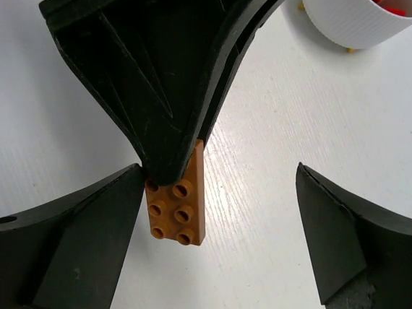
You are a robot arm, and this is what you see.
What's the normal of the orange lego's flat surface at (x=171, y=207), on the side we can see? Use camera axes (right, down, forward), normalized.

(-0.23, 0.44, -0.87)

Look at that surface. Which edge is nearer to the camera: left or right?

The right edge

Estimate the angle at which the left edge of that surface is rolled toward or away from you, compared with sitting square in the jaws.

9 degrees away from me

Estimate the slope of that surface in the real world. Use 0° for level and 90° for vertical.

43 degrees

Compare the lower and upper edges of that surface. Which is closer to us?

The upper edge

